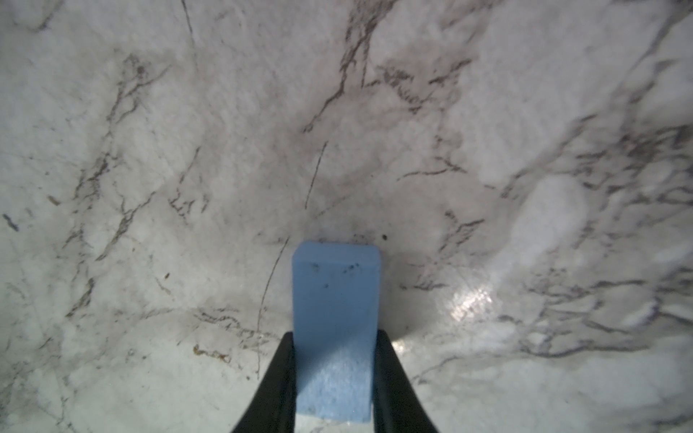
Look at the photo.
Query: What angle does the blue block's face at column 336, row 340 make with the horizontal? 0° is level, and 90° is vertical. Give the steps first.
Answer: Normal (right, down, forward): [-0.07, 0.21, -0.98]
Up: [-0.11, 0.26, -0.96]
Result: 4 degrees
